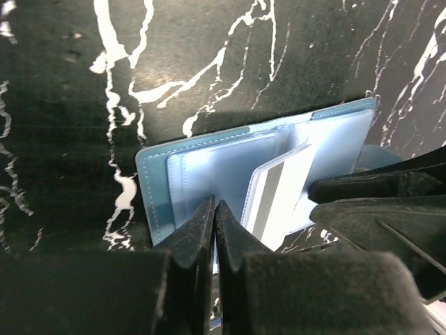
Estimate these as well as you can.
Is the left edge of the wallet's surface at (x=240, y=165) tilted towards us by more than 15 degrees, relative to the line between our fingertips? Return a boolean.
true
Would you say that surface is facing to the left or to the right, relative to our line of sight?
right
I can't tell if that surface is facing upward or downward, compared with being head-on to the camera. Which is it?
down
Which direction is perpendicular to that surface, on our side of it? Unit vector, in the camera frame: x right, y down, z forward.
[0.46, 0.47, -0.75]
